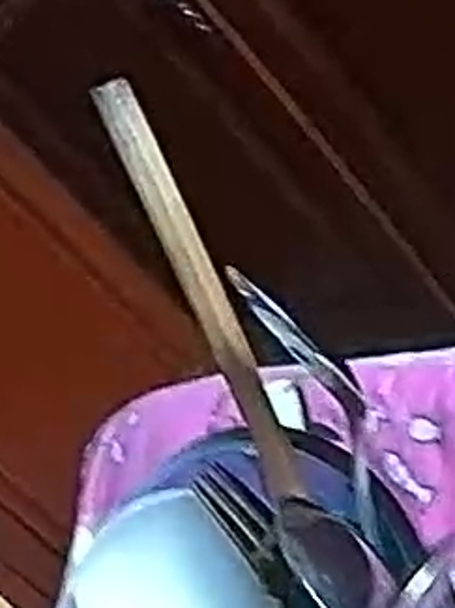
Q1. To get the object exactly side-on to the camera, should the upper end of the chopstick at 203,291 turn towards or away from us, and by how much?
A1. turn it 7° away from us

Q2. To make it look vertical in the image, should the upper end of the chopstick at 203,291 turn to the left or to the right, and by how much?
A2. turn it 24° right

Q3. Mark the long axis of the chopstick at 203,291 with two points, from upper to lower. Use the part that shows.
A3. 107,81 and 297,502

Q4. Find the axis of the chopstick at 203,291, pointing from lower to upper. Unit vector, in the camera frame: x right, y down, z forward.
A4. (-0.40, -0.91, -0.14)

